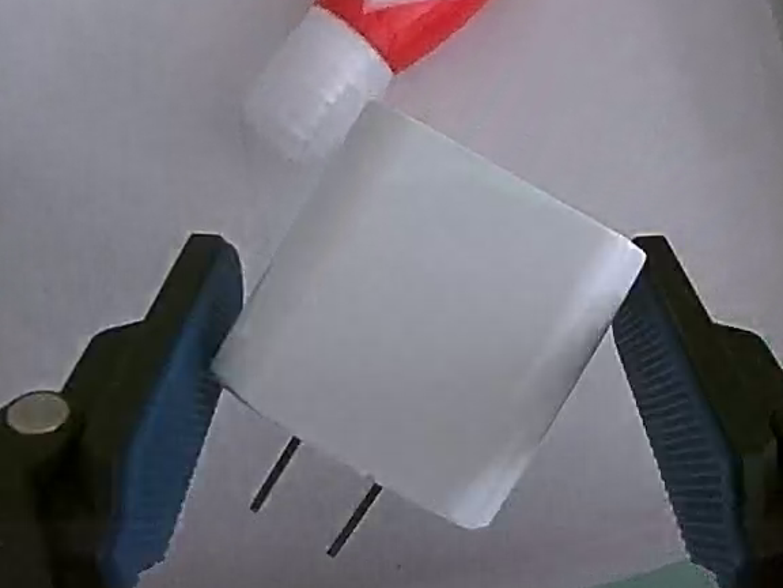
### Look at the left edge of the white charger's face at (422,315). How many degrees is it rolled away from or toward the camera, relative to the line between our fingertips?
7 degrees away from the camera.

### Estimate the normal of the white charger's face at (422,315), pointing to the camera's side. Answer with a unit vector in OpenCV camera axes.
[-0.16, 0.02, -0.99]

